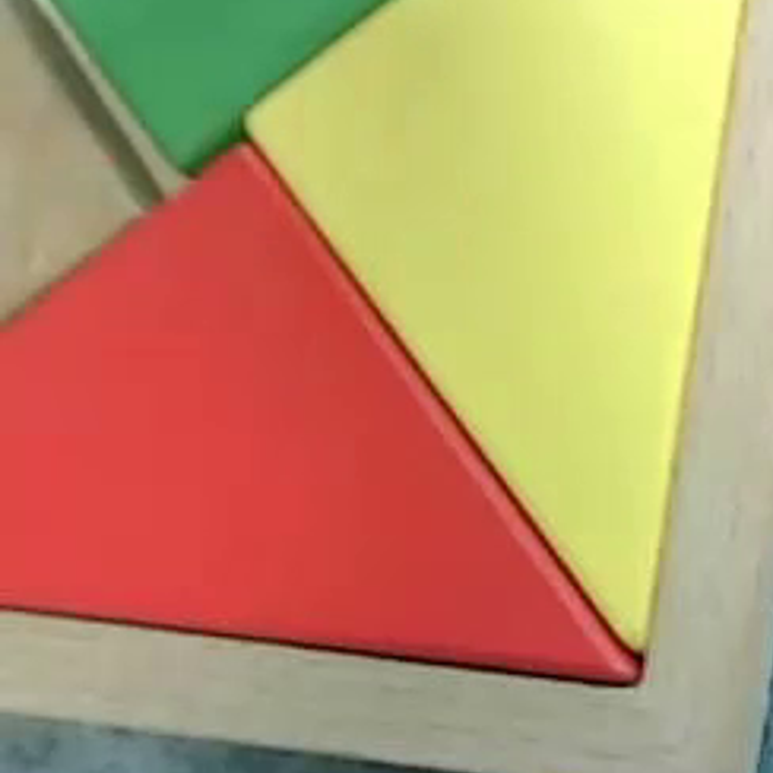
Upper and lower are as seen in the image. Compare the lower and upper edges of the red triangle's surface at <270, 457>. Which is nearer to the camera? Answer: lower
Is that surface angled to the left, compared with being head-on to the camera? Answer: yes
